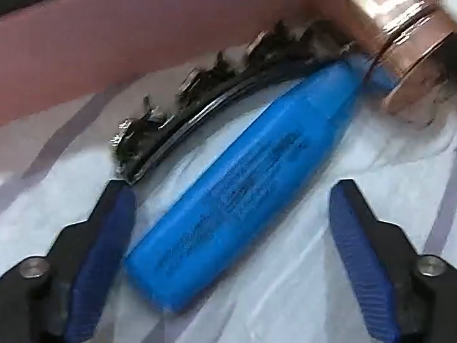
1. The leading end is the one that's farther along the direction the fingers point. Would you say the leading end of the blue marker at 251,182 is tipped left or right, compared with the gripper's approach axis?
right
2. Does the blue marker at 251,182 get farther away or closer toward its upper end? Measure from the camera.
farther away
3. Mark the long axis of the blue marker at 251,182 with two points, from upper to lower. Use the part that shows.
355,65 and 142,292
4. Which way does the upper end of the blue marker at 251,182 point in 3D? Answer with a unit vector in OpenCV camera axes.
x=0.66, y=-0.67, z=0.34
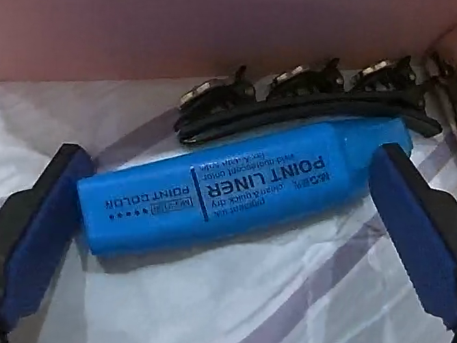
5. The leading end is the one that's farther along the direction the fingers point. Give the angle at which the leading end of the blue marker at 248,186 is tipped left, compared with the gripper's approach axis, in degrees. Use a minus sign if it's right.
-71
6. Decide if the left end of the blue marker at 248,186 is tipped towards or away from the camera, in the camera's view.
towards
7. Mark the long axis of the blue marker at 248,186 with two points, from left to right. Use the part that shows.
83,224 and 408,131
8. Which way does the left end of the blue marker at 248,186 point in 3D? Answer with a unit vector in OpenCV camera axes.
x=-0.94, y=0.25, z=-0.25
